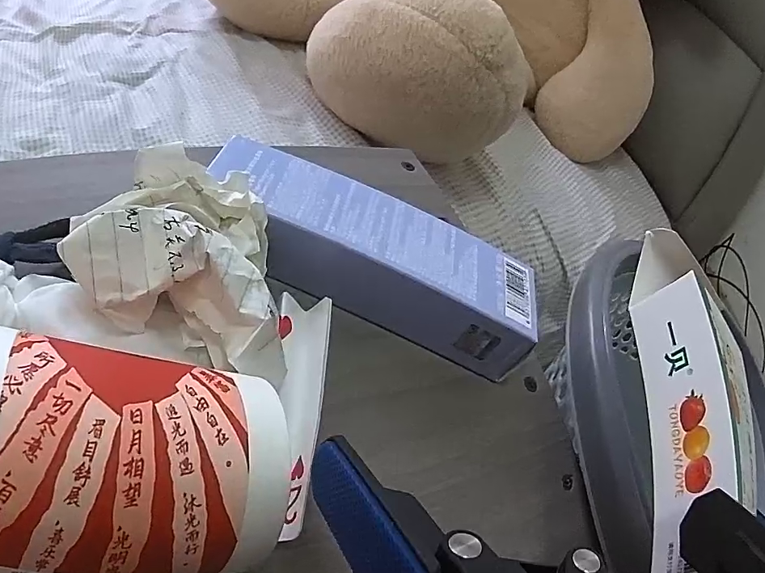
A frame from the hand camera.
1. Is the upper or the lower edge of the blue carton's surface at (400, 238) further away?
upper
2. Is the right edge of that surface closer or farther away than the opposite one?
farther away
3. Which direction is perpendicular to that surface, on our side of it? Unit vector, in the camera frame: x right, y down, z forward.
[0.39, -0.61, -0.69]
